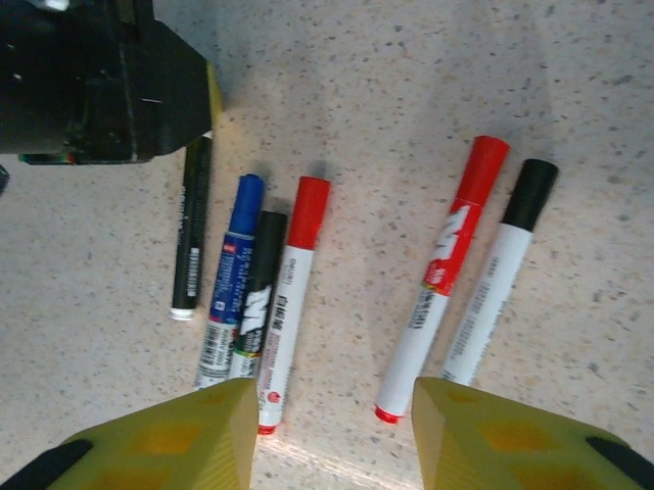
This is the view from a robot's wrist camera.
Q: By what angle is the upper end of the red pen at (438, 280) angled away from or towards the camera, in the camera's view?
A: towards by 5°
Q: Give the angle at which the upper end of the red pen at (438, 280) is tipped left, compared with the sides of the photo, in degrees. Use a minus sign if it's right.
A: -21
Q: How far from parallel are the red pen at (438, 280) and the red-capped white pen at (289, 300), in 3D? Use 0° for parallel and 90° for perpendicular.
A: 8°
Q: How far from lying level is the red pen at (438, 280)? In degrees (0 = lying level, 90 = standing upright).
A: 0°
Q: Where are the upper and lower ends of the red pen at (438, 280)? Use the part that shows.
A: (493, 137) and (384, 421)
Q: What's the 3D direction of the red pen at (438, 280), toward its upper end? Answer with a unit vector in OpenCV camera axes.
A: x=0.33, y=-0.94, z=-0.09
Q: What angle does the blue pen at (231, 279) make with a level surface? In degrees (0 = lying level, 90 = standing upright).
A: 2°
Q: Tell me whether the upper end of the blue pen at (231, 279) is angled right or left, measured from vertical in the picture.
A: right
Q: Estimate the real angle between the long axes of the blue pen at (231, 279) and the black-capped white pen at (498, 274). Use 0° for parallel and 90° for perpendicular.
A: 8°
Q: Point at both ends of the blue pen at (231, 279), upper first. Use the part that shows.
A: (254, 174) and (207, 389)
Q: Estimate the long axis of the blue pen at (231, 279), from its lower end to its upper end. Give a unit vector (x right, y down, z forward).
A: x=0.22, y=-0.98, z=-0.01
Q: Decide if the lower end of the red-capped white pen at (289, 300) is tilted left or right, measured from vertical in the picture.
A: left
